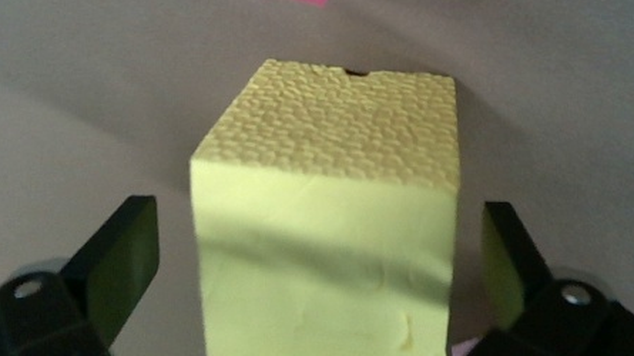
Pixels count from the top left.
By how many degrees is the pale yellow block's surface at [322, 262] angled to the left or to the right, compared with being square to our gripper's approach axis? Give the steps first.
Normal (right, down, forward): (-0.18, 0.53, -0.83)
Fingers: (0.07, -0.36, 0.93)
Result: Left by 7 degrees.
